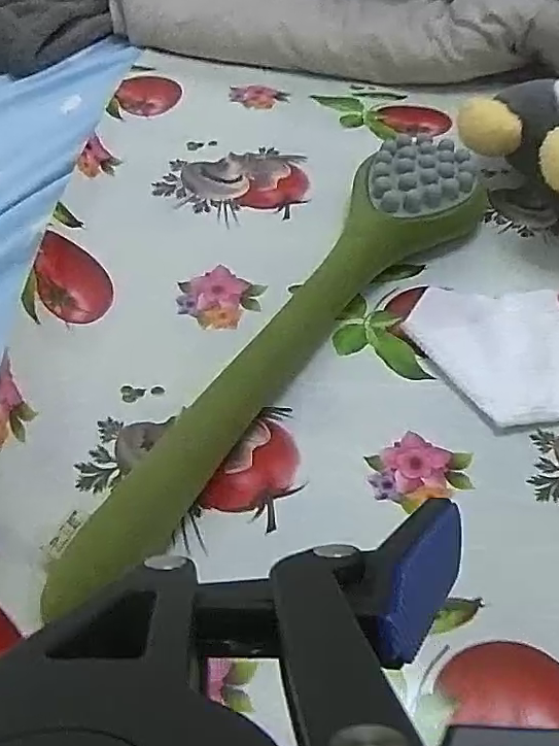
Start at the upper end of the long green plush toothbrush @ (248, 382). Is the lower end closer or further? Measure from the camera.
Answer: Closer.
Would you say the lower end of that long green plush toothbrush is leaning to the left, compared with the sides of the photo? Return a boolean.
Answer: True
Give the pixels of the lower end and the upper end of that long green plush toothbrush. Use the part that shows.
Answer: (58, 631) and (463, 148)
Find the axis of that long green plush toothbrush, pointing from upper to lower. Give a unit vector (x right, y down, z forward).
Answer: x=-0.53, y=0.62, z=-0.57
